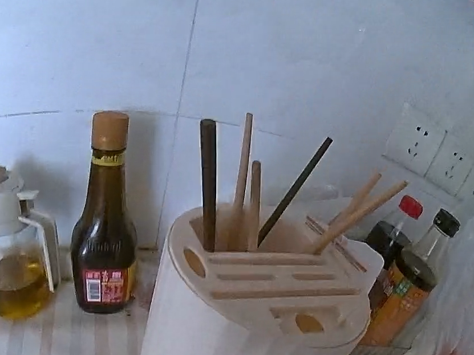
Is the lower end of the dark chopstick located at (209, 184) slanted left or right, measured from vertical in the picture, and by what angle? 1 degree right
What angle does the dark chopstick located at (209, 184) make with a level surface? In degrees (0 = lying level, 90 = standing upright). 74 degrees
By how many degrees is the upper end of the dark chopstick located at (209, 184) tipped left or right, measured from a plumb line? 11 degrees left
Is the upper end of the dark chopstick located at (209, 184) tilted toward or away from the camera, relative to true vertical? Toward
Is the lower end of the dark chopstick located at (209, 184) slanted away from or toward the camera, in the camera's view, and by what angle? 36 degrees away
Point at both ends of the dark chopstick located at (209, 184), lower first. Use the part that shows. (209, 251) and (208, 118)
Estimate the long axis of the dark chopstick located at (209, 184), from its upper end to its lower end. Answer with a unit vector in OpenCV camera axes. [-0.07, 0.83, 0.55]
